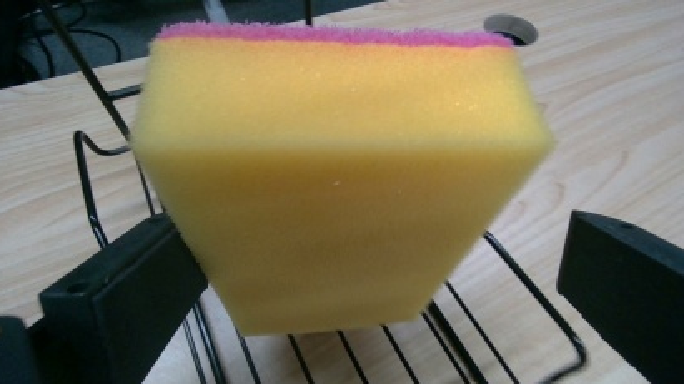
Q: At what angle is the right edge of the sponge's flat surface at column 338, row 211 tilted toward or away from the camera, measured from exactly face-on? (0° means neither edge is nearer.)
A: Away by 6°.
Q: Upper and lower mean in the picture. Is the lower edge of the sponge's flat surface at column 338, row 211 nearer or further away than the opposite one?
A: Further away.
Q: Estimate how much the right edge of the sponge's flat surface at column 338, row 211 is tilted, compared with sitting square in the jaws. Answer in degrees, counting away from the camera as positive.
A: 4
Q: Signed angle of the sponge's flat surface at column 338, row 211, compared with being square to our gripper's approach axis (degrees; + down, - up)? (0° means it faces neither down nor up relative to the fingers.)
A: 38
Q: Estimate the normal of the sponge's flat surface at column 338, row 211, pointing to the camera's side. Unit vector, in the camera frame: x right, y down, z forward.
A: [0.06, 0.81, -0.58]
